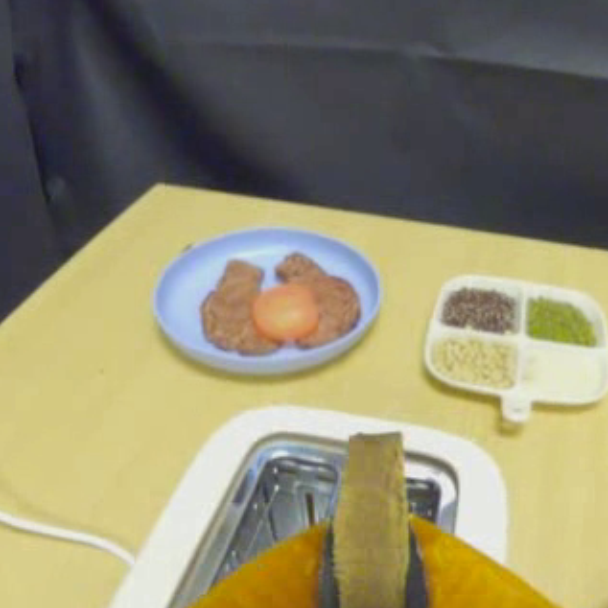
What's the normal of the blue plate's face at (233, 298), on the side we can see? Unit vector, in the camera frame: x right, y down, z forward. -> [-0.01, -0.77, -0.63]
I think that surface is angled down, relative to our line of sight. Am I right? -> No.
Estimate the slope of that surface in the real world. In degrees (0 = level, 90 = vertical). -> 2°.
